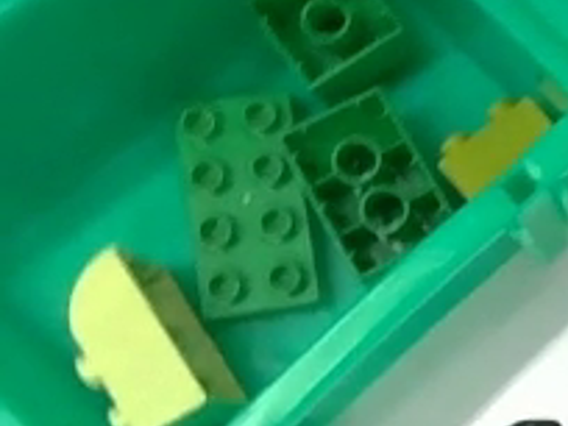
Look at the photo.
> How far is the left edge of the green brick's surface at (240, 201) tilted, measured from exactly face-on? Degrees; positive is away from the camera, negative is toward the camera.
19
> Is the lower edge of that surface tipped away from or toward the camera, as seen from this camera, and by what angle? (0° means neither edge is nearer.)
11° toward
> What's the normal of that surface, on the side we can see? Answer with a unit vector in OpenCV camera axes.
(-0.29, -0.18, -0.94)
